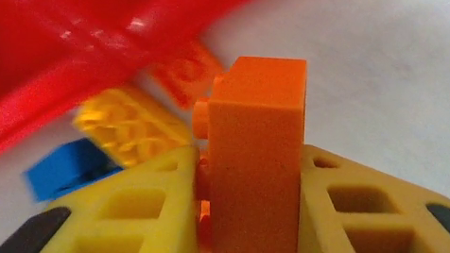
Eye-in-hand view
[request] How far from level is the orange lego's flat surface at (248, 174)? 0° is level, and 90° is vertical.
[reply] 17 deg.
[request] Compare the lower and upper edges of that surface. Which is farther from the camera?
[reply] Lower.
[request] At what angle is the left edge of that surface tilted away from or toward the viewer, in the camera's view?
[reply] Away by 10 deg.
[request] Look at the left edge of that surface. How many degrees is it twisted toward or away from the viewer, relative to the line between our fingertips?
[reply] Away by 9 deg.
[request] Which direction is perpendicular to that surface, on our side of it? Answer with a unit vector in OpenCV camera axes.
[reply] [-0.20, 0.46, -0.87]
